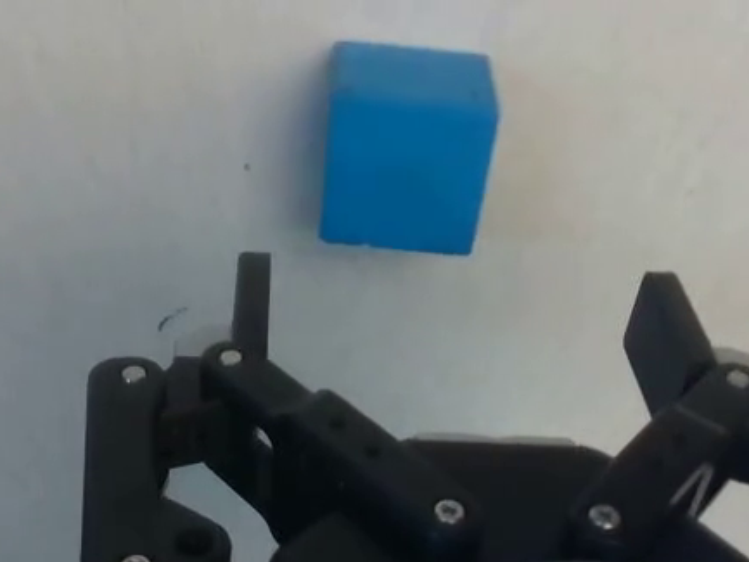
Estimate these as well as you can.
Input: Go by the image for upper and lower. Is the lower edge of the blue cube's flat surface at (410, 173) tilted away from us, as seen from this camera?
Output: Yes.
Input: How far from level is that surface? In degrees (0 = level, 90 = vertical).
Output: 1 degree.
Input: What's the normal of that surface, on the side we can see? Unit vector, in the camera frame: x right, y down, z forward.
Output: (-0.02, 0.48, -0.88)
